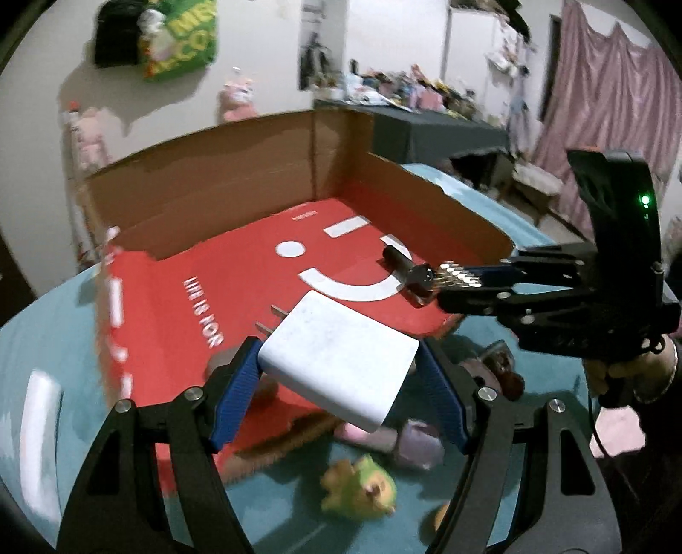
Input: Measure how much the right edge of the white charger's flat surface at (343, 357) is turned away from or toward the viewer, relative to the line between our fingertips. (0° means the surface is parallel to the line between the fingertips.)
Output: 4° away
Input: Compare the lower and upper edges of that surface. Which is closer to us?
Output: lower
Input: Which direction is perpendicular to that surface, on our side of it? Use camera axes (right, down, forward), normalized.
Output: x=0.09, y=-0.64, z=-0.77
